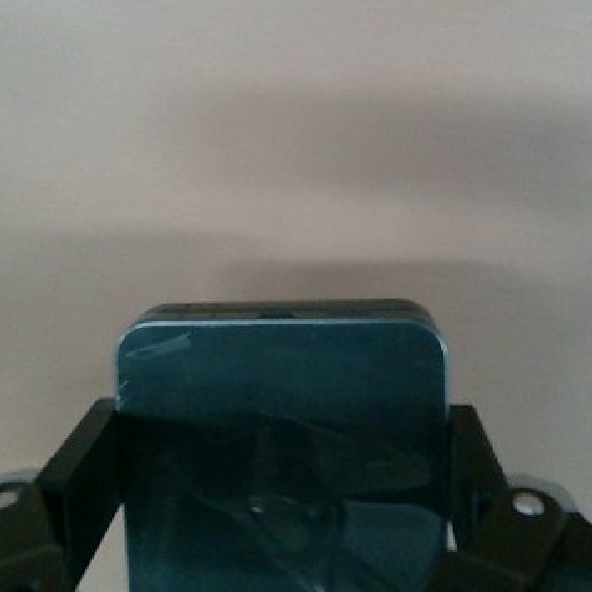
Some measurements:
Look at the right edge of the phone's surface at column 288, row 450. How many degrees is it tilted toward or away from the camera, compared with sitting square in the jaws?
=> Toward the camera by 2°
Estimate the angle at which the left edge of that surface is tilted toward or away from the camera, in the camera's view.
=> Away from the camera by 6°
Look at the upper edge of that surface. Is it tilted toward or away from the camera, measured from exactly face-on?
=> Toward the camera
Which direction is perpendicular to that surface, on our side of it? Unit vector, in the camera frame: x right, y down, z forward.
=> x=-0.08, y=0.22, z=-0.97
